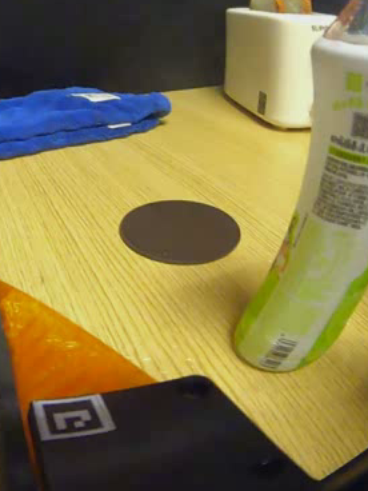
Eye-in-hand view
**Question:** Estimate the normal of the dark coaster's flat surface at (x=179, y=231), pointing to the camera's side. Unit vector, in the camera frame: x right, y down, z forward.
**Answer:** x=0.13, y=-0.79, z=-0.60

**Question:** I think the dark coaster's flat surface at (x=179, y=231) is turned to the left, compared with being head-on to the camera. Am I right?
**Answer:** No.

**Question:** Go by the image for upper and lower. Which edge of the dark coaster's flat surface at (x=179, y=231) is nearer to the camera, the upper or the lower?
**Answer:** Lower.

